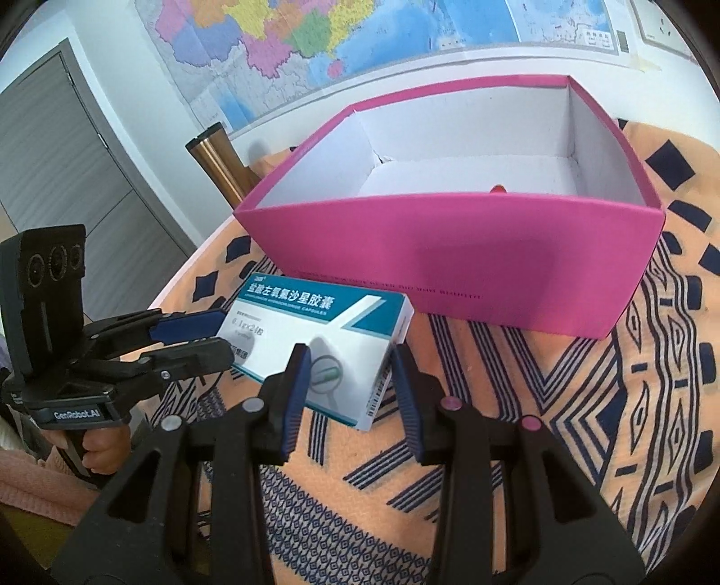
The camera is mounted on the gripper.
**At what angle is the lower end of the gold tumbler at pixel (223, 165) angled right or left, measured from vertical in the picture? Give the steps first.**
Ends: lower (248, 197); upper (198, 134)
Result: 38 degrees right

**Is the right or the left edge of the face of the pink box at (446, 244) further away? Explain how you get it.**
Normal (right, down, forward): x=-0.43, y=0.80, z=-0.43
Result: left

